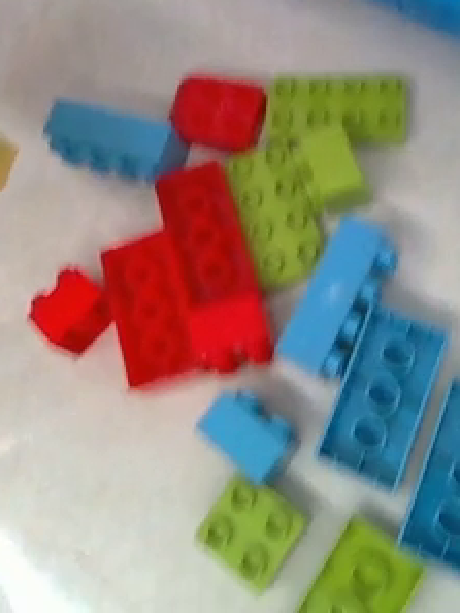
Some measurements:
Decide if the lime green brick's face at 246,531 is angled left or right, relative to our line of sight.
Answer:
left
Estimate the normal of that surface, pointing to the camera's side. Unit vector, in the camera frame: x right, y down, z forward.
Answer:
[-0.23, -0.20, -0.95]
